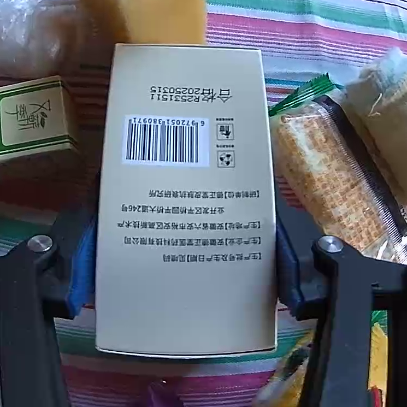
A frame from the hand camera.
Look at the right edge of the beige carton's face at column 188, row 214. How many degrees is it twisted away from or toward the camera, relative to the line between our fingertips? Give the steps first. Normal (right, down, forward): (0.05, -0.15, -0.99)
Line between the fingertips: (1.00, -0.01, 0.06)
Result: 0°
